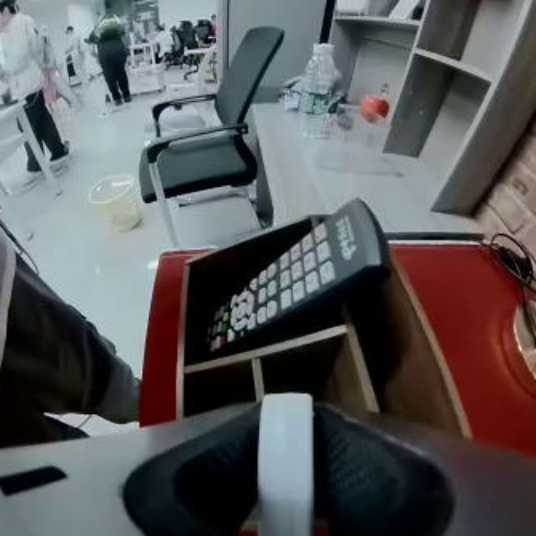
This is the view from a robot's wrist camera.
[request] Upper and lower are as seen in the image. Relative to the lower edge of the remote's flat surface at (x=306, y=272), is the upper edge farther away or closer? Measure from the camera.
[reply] Farther away
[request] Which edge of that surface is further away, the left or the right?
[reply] The left edge
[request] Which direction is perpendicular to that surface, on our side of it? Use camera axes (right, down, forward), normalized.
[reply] (-0.78, -0.37, -0.49)
